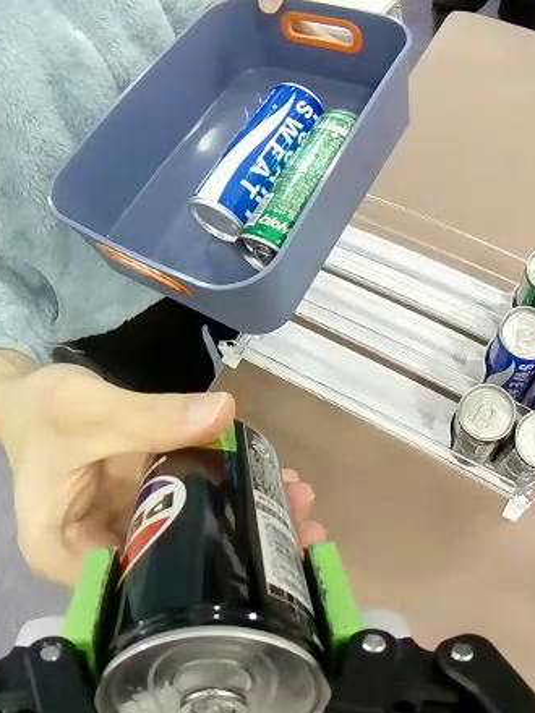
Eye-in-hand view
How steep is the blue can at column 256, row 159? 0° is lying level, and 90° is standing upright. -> 0 degrees
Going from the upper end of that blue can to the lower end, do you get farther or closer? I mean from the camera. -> closer
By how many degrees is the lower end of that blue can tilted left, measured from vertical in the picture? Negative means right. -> 36
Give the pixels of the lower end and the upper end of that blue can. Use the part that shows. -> column 206, row 230 and column 307, row 90
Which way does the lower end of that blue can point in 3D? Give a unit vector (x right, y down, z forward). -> (-0.51, 0.83, -0.24)
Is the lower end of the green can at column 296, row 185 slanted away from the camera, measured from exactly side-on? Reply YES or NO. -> NO
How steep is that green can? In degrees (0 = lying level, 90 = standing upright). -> 4 degrees
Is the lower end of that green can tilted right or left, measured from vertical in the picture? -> left
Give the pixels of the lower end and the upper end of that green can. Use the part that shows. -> column 248, row 263 and column 345, row 108
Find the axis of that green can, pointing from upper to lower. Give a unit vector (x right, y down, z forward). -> (-0.46, 0.82, -0.33)
